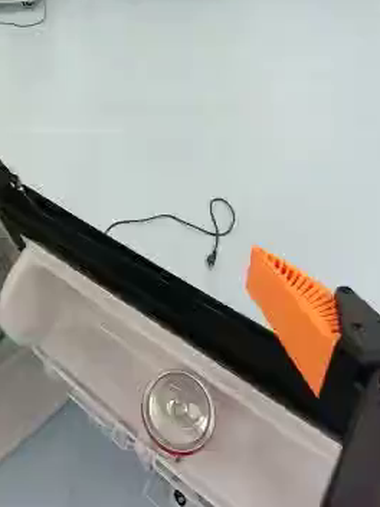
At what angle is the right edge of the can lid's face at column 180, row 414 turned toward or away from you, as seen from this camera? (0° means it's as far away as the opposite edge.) 2 degrees away.
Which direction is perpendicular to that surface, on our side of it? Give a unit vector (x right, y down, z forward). (0.06, -0.40, -0.92)
